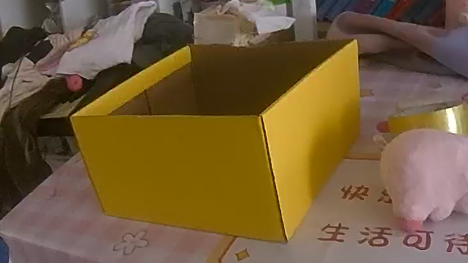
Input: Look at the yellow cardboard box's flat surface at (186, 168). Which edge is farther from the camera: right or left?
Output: Left
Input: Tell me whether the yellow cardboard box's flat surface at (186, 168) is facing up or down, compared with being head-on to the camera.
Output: Down
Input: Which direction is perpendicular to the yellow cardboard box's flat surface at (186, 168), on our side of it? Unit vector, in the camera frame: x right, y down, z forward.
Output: (-0.50, 0.44, -0.75)
